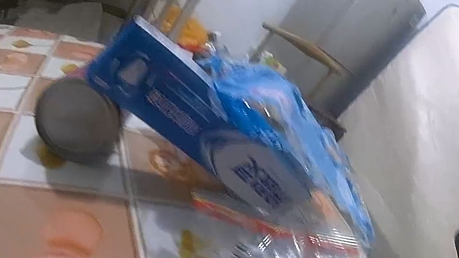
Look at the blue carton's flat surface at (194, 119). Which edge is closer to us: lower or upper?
Upper

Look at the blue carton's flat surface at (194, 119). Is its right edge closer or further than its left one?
Further

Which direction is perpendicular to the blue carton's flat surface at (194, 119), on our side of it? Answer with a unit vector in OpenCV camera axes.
x=0.22, y=0.48, z=-0.85

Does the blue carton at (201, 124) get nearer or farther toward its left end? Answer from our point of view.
Nearer

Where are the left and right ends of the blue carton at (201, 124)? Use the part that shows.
(107, 45) and (289, 214)

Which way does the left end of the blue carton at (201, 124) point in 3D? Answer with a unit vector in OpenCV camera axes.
x=-0.59, y=-0.63, z=-0.51

